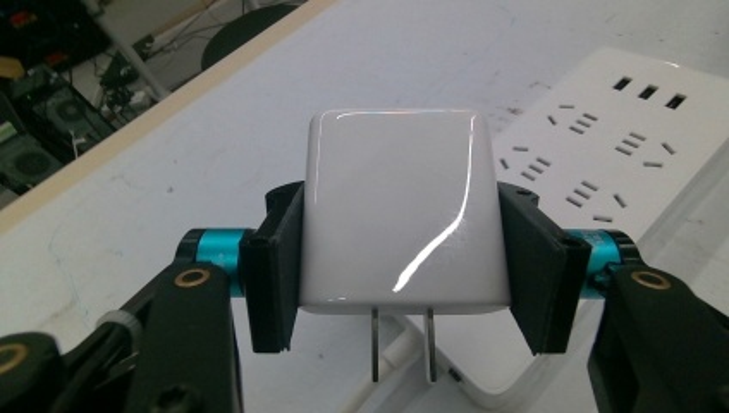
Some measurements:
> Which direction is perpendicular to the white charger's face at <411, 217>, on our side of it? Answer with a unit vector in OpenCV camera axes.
x=-0.06, y=-0.32, z=-0.95
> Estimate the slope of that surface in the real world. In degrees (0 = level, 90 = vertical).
20°
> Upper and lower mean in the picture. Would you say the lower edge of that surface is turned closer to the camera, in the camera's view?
Yes
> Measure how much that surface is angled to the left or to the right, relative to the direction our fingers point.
Left by 4°
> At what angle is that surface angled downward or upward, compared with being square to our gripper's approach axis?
Up by 36°
